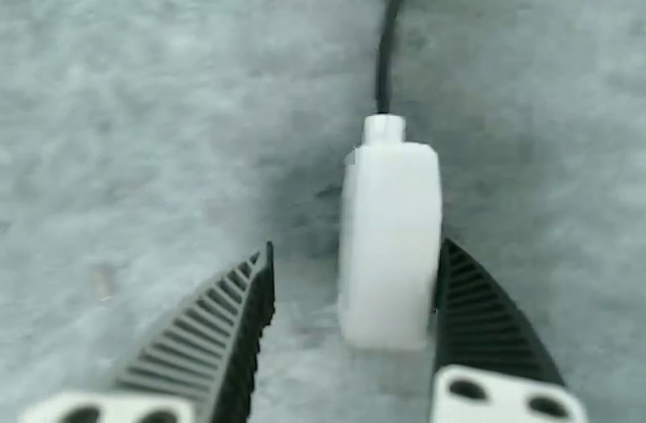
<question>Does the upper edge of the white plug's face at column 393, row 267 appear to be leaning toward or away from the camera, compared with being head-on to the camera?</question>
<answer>toward</answer>
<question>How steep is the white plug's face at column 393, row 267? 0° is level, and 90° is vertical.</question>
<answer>3 degrees</answer>
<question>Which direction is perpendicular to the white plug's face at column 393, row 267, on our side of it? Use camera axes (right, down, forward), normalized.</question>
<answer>x=-0.04, y=0.11, z=-0.99</answer>
